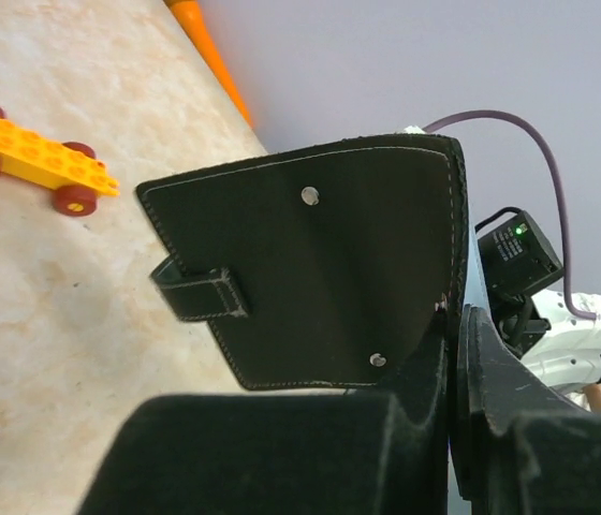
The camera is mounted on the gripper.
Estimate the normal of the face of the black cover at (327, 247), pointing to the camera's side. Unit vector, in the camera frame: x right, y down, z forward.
x=-0.46, y=0.50, z=-0.73

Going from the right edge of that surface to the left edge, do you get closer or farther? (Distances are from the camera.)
farther

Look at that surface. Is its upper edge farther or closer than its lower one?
closer

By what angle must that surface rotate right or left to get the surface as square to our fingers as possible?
turn it 12° right

